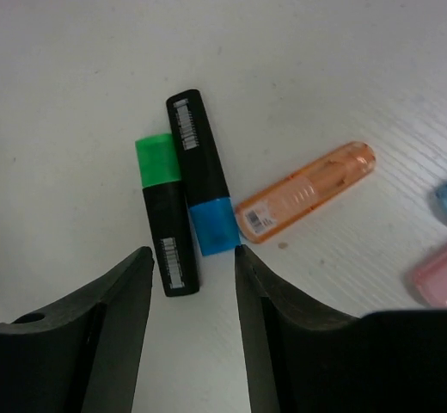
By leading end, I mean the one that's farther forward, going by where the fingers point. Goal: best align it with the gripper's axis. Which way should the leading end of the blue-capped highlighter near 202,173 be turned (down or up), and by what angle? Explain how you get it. Ends: upper 182,92; lower 221,251
Axis, lower to upper (right, down, forward): [-0.24, -0.96, 0.14]
Fingers: [-0.04, -0.76, 0.65]
Result: turn it 31° down
